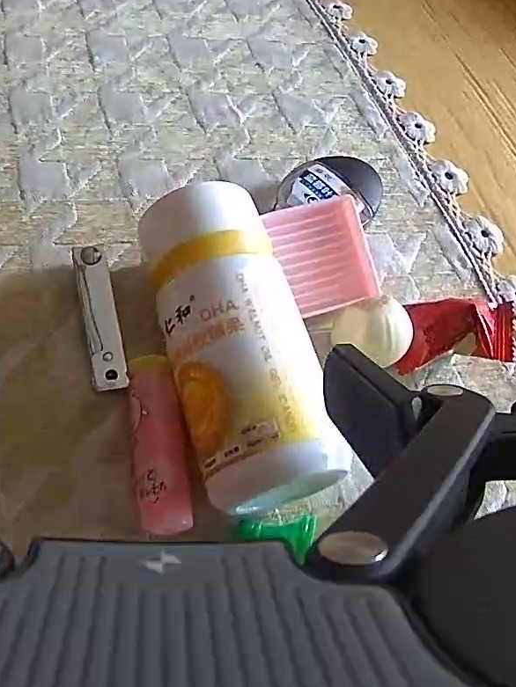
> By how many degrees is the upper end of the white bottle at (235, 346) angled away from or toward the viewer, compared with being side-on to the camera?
25° away from the viewer.
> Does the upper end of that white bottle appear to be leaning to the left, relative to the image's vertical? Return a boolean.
True
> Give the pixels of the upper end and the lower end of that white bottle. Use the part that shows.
(187, 185) and (281, 506)
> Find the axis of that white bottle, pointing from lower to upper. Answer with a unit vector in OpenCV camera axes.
(-0.28, -0.88, 0.39)
